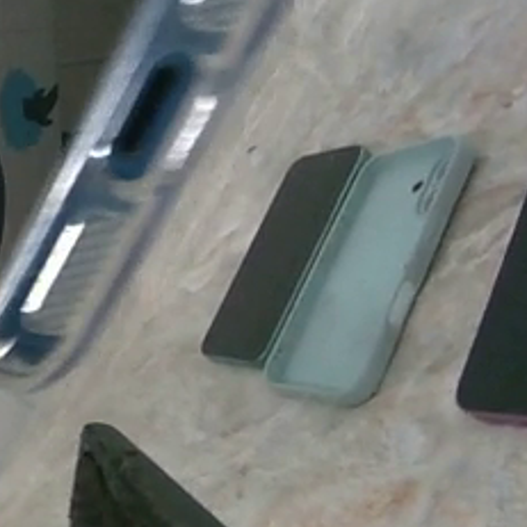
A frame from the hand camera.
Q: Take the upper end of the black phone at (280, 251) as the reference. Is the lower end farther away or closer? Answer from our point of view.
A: closer
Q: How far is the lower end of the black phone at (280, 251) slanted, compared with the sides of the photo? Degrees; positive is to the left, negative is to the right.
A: 27
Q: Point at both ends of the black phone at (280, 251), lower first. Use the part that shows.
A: (223, 363) and (337, 137)
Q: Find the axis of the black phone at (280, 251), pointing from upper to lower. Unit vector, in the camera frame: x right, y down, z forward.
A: (-0.42, 0.86, -0.30)
